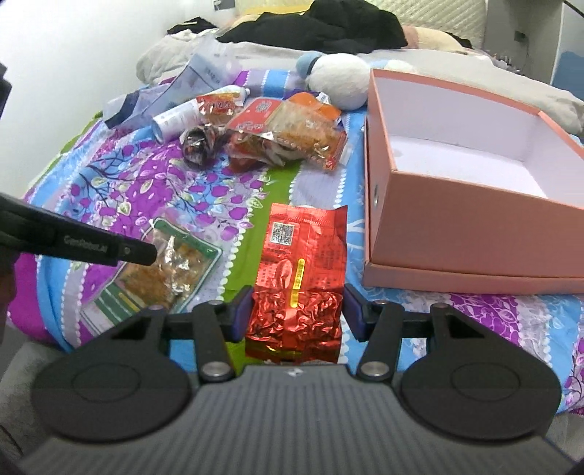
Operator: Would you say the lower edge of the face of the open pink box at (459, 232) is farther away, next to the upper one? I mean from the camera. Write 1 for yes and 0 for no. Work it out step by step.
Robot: Normal (right, down, forward): (-0.23, 0.72, -0.66)
Result: 1
